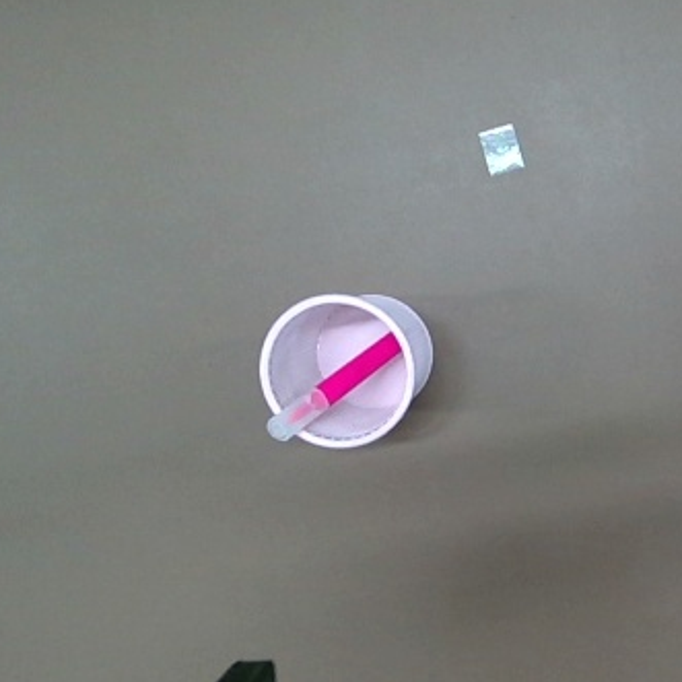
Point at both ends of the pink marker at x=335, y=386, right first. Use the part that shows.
x=397, y=340 and x=272, y=435
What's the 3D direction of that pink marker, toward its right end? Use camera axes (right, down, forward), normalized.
(0.73, -0.55, 0.40)
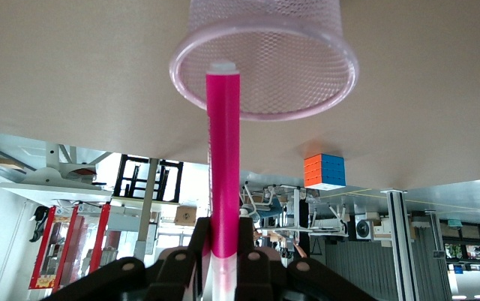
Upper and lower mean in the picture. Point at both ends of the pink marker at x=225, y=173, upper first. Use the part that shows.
x=225, y=61 and x=226, y=300
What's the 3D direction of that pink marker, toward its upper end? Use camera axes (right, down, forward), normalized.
(0.02, -0.86, -0.51)
